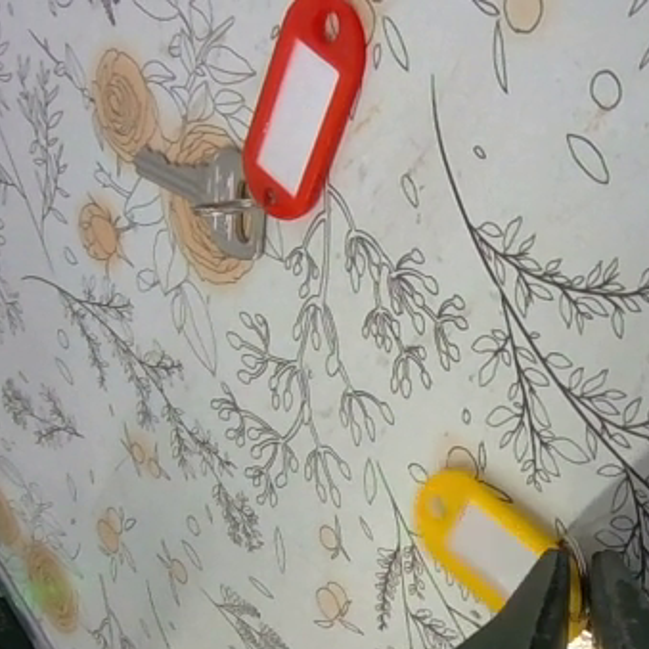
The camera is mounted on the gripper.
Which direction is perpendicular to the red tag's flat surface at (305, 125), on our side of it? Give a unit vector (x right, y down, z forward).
x=-0.73, y=0.13, z=-0.67

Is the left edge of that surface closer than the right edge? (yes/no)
no

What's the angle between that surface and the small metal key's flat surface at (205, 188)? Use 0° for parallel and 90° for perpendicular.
3 deg

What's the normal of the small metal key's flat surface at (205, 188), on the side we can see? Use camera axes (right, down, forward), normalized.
x=-0.77, y=0.10, z=-0.63

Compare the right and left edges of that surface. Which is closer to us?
right

